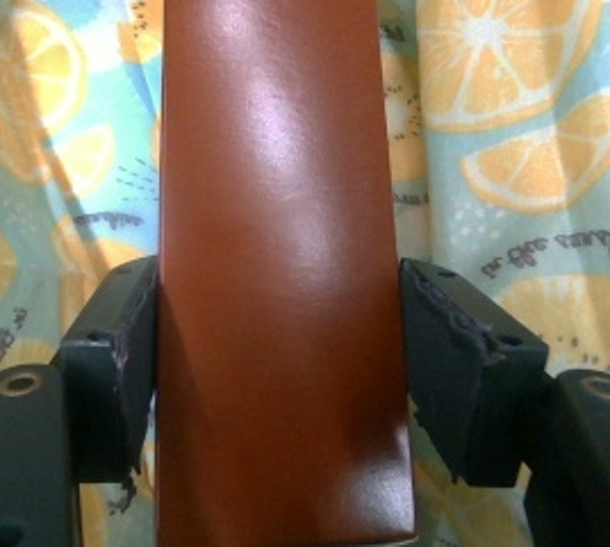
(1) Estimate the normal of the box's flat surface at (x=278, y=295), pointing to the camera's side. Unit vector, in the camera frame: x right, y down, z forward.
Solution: (0.18, -0.21, -0.96)
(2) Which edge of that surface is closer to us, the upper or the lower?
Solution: the lower edge
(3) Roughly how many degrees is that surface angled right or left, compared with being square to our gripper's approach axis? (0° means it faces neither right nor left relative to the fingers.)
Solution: 2 deg right
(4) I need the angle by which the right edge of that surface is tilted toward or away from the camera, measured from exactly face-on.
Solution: 8 deg away from the camera
